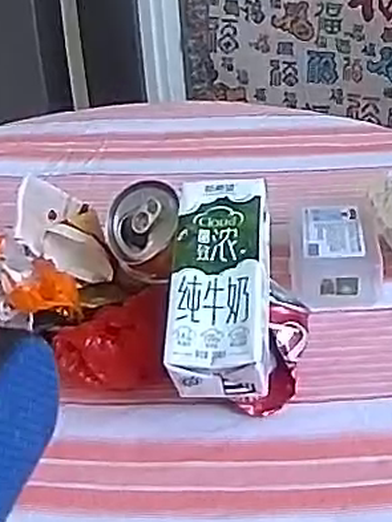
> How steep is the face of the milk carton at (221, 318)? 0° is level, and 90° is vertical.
20°
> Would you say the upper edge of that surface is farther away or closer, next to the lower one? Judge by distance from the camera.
Farther away
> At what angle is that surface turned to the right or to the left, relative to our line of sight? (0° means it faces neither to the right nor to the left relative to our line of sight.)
Right by 3°
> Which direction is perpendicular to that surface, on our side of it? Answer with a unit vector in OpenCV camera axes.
[0.02, -0.60, -0.80]
